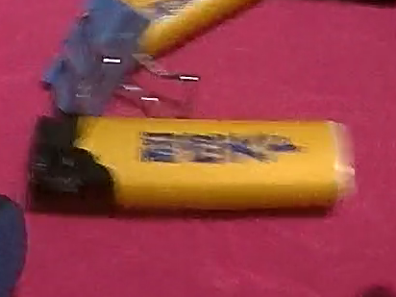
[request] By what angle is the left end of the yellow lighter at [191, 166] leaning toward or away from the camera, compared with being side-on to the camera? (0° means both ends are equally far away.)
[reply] 1 deg toward the camera
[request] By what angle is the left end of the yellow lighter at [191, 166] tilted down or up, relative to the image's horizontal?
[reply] 0 deg
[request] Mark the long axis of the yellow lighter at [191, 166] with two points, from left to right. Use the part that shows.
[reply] [29, 162] and [353, 164]
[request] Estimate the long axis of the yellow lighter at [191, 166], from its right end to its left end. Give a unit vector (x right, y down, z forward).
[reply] (-1.00, -0.01, -0.03)
